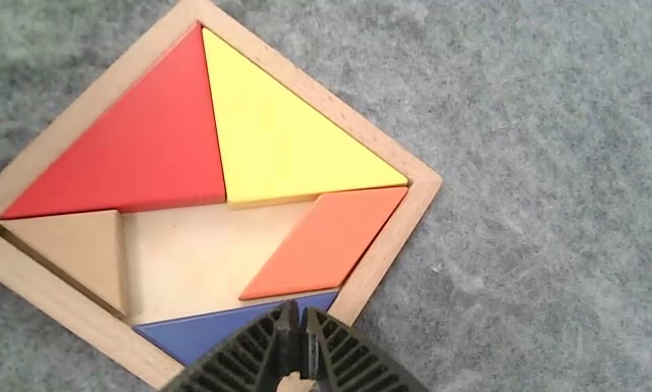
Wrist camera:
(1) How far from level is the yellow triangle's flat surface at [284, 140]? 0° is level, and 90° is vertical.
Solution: 0 degrees.
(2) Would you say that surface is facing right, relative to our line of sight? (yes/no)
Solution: Yes.
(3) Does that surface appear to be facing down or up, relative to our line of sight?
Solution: Up.
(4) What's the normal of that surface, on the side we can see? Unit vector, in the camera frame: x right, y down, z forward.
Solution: (0.22, -0.31, -0.92)
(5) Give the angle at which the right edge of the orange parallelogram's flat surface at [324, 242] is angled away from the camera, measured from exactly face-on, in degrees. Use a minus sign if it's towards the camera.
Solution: 11
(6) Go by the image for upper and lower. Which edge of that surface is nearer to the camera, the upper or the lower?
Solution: The lower edge.
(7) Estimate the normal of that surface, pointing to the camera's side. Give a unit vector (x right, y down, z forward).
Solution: (0.19, -0.31, -0.93)
